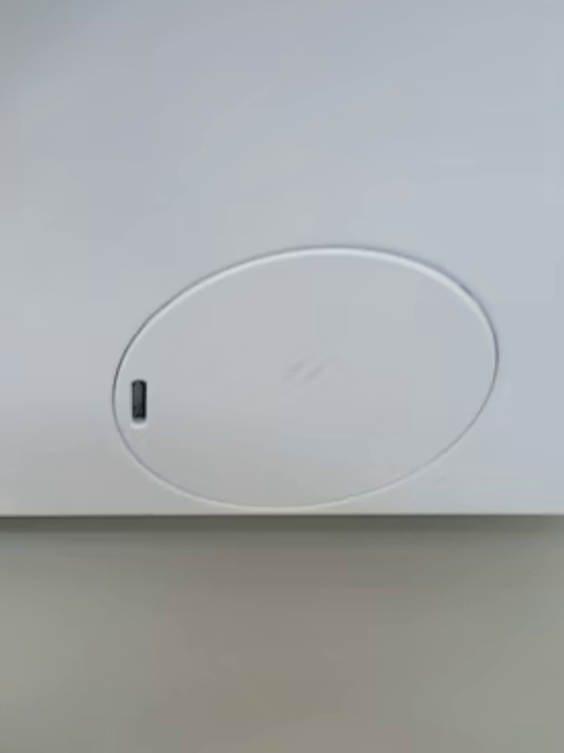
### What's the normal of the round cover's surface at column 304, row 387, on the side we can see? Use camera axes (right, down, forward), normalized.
(0.01, 0.74, -0.67)

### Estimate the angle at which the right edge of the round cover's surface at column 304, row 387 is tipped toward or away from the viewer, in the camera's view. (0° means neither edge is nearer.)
2 deg away from the viewer.

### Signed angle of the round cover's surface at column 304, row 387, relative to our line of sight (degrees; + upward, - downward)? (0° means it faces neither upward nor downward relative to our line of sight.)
-49

